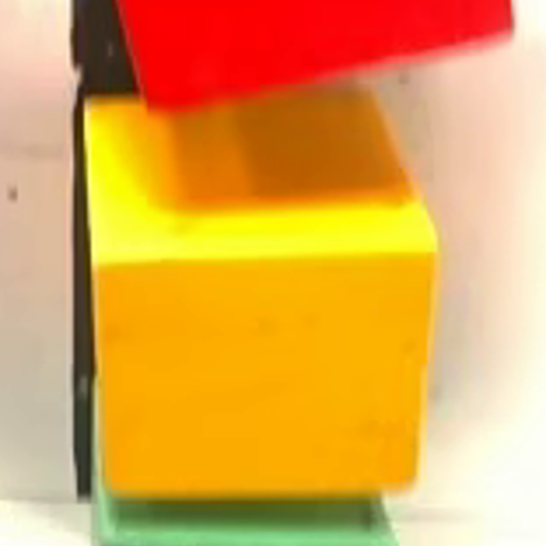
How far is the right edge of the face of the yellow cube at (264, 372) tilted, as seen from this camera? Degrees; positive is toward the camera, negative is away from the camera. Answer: -8
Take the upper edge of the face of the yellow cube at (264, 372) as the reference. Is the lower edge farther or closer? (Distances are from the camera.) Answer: Farther.
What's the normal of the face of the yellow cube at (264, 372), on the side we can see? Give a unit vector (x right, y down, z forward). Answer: (0.13, 0.55, -0.83)
